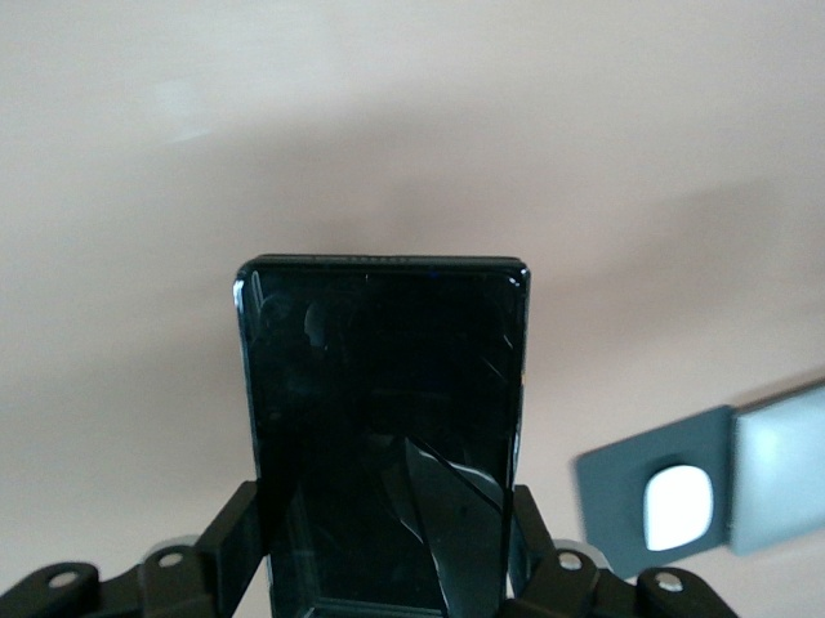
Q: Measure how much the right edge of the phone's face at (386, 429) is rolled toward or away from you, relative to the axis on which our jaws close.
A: Toward me by 7 deg
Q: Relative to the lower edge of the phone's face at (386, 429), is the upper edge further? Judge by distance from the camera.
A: No
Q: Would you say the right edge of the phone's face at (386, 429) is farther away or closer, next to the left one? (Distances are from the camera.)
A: Closer
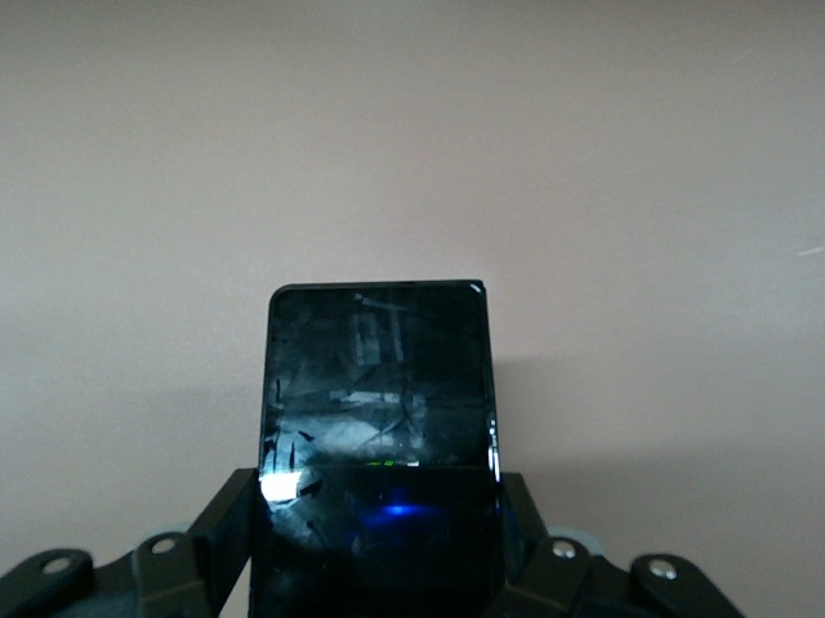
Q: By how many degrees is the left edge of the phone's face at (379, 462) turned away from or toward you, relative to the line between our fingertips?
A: Away from me by 2 deg
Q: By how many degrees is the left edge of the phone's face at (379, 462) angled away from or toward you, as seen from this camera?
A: Away from me by 6 deg
